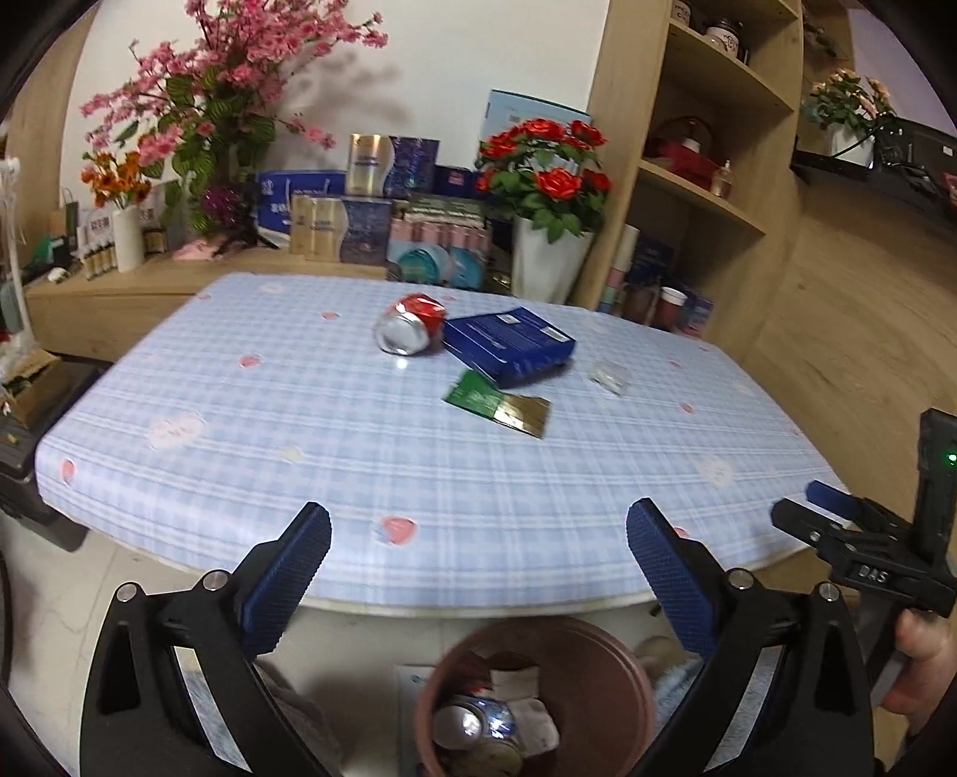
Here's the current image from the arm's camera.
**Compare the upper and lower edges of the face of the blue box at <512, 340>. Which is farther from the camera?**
the upper edge

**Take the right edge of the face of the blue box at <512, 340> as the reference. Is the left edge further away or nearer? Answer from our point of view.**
nearer

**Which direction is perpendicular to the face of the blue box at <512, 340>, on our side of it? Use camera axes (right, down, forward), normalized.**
[0.20, -0.83, -0.53]

